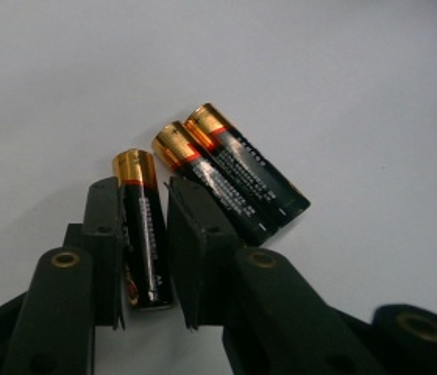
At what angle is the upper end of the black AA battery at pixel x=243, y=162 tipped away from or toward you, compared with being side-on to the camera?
away by 8°
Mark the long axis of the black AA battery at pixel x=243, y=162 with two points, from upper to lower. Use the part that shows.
x=194, y=111 and x=296, y=216
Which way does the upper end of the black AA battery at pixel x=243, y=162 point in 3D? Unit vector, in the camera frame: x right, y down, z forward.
[-0.65, -0.75, 0.13]
